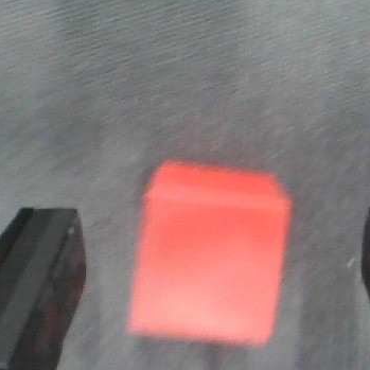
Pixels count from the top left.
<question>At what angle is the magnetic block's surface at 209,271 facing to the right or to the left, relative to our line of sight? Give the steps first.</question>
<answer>Normal (right, down, forward): x=-0.01, y=0.20, z=-0.98
Result: 3° to the right</answer>
